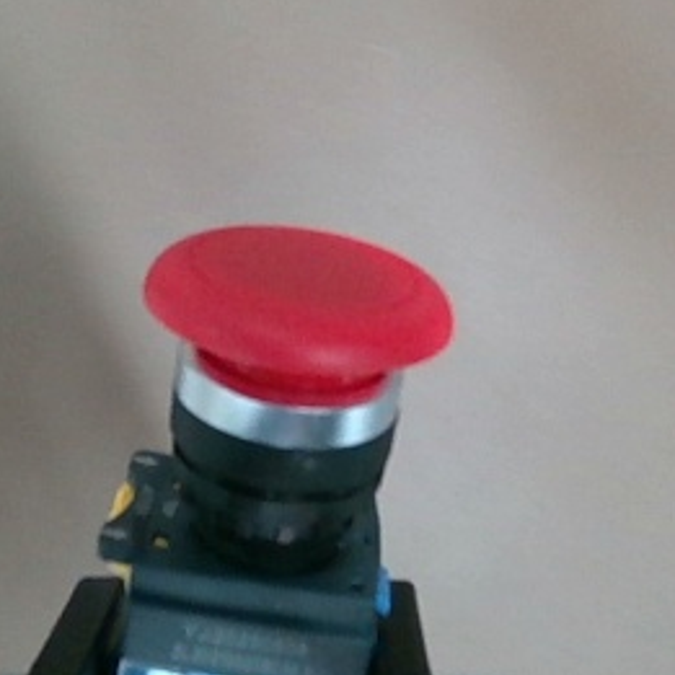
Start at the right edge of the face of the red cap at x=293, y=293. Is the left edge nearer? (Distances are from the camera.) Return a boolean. True
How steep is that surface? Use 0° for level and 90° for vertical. 62 deg
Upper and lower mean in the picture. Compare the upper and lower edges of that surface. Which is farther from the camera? Upper
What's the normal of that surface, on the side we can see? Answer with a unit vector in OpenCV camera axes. [0.16, -0.87, -0.47]
